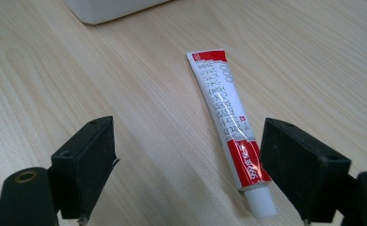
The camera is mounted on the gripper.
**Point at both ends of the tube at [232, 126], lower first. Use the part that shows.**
[267, 216] and [201, 46]

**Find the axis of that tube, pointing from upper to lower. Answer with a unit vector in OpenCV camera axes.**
x=0.24, y=0.86, z=-0.45

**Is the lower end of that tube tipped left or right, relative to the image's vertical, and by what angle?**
right by 21 degrees

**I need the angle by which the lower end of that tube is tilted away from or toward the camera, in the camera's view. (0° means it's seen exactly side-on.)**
toward the camera by 23 degrees

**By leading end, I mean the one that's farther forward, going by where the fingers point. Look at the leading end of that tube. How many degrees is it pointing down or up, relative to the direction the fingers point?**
up by 43 degrees

